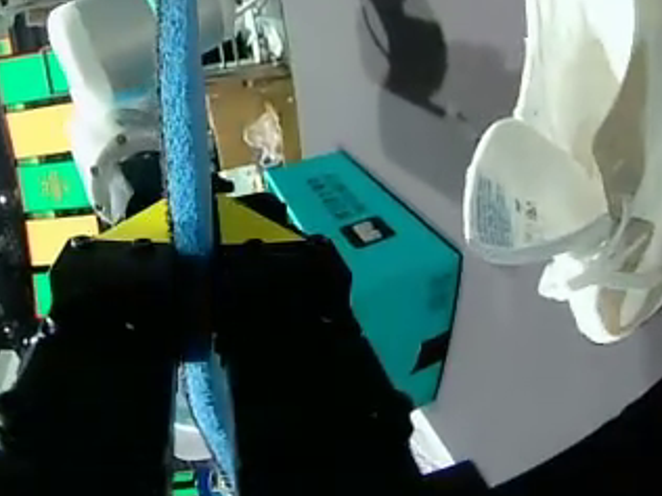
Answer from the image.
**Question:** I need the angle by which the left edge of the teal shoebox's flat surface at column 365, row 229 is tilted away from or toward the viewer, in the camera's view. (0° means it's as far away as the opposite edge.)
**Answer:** Away by 5°

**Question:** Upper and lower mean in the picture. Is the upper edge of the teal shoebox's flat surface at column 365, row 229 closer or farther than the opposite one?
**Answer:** Farther

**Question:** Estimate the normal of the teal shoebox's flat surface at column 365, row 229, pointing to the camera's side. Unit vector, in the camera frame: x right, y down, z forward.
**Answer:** [-0.07, -0.80, -0.60]

